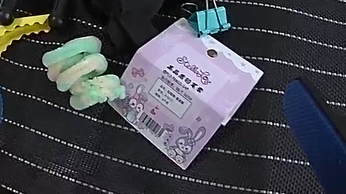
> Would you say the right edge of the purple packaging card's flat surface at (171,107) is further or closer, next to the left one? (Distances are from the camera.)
closer
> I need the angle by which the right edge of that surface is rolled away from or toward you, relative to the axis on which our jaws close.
29° toward me
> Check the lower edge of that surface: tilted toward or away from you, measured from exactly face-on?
away from me
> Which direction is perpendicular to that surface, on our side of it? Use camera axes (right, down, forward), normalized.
x=-0.39, y=0.13, z=-0.91
